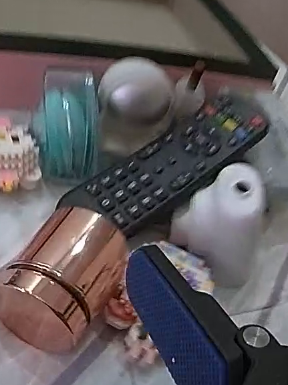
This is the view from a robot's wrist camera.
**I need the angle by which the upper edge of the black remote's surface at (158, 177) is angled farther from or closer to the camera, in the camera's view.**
Farther by 38 deg.

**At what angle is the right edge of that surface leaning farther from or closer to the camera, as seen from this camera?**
Farther by 5 deg.

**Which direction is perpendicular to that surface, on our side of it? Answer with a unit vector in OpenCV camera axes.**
[0.04, -0.59, -0.80]

